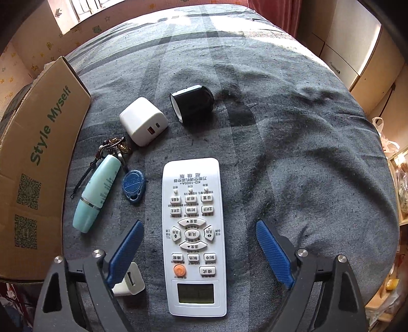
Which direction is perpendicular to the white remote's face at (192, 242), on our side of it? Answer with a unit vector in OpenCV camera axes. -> (-0.08, -0.38, -0.92)
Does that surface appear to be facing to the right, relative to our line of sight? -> no
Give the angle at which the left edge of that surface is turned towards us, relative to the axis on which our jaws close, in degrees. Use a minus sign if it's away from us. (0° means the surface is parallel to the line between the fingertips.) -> -6
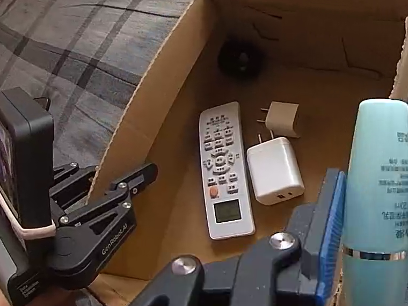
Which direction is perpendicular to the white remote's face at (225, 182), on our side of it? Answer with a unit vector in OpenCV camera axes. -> (-0.53, -0.27, -0.80)
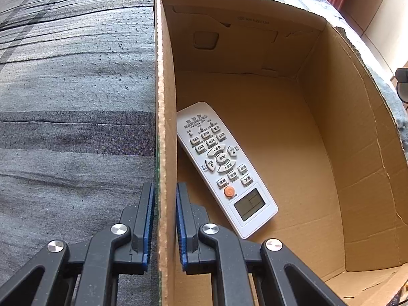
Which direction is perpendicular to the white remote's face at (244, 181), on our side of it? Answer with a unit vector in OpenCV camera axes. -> (0.22, -0.33, -0.92)
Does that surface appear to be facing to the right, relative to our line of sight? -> yes
